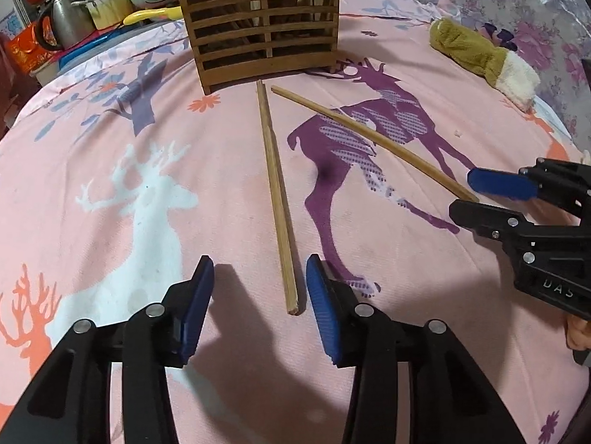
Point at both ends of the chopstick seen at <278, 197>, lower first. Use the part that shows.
<294, 314> and <259, 80>
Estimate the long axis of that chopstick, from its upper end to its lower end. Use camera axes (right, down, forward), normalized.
x=0.15, y=0.87, z=-0.47
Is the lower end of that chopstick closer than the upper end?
Yes
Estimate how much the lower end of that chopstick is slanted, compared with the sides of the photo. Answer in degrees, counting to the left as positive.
-8
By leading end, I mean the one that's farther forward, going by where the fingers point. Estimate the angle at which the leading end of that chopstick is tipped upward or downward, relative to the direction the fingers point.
Upward by 40°
